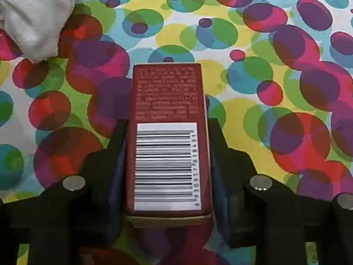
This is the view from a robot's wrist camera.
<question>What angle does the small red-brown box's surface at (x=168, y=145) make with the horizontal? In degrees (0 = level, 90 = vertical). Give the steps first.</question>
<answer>Normal (right, down, forward): x=0.00, y=-0.38, z=-0.92
Up: x=0.00, y=-0.39, z=-0.92
Result: 0 degrees.</answer>
